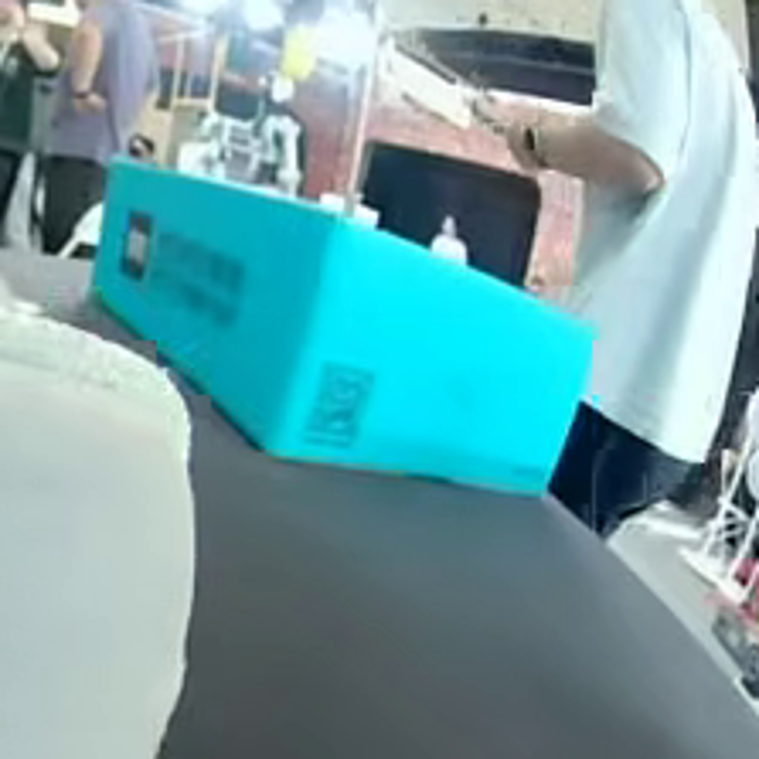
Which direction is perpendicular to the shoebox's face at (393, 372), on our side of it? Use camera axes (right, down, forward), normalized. [0.60, 0.37, -0.71]
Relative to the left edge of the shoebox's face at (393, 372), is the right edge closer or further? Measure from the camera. further
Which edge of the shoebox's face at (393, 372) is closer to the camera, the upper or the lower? the upper edge
